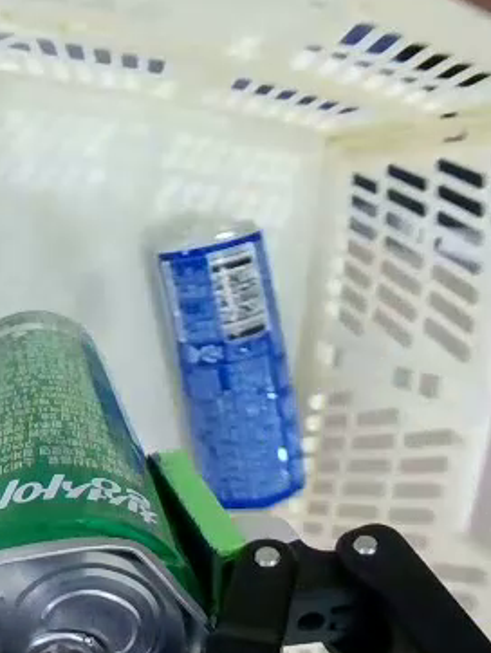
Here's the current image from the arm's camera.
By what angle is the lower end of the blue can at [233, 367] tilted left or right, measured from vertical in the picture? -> right by 12 degrees
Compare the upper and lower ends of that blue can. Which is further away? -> the lower end
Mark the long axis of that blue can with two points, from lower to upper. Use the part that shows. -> [259, 508] and [201, 227]
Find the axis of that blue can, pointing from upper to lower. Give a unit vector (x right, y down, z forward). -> [0.20, 0.96, 0.21]
